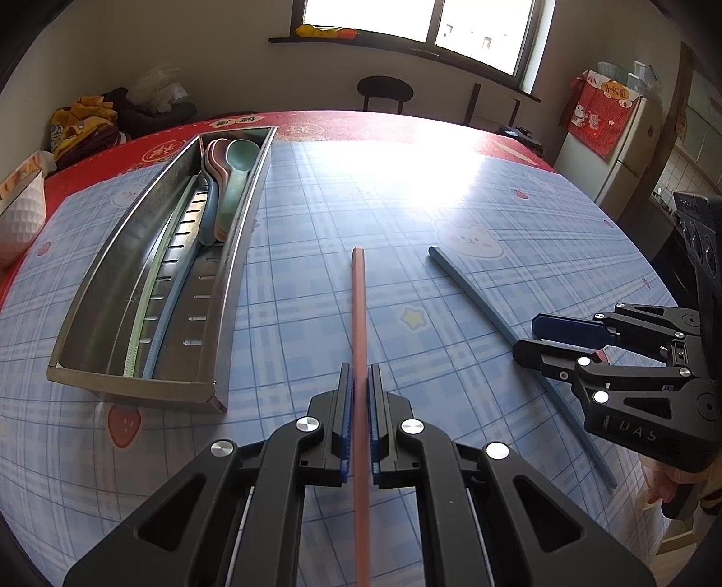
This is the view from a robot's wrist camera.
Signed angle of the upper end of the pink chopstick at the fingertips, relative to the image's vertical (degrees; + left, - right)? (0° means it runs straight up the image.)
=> 1
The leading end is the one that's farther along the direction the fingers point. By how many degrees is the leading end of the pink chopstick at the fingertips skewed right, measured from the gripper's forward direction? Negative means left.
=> 0
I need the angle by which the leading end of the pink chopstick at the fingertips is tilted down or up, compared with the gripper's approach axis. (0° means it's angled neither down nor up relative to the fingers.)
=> Up by 36°.
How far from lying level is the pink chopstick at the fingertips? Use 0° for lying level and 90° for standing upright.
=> 1°.
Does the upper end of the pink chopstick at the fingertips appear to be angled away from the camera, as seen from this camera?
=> Yep.
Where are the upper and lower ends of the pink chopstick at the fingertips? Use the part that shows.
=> (358, 246) and (362, 586)
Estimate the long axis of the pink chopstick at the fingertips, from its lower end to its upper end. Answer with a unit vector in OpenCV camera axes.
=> (-0.01, -0.77, 0.64)
